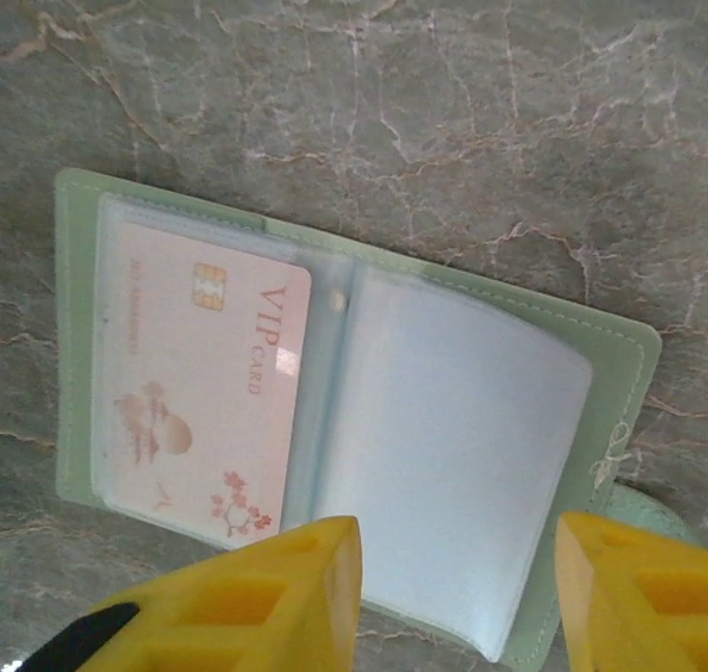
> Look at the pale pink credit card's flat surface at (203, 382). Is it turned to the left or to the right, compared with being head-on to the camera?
Left.
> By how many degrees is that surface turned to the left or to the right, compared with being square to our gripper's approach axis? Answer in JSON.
{"direction": "left", "degrees": 9}
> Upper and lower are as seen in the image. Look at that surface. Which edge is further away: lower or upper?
Lower.
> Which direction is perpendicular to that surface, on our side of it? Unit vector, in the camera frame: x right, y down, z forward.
[-0.33, 0.28, -0.90]
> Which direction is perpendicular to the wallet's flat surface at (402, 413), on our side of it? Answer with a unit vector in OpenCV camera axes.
[-0.33, 0.24, -0.91]
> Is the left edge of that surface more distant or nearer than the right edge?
More distant.
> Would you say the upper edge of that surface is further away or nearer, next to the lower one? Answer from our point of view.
Nearer.
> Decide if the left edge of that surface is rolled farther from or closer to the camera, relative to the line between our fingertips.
Farther.
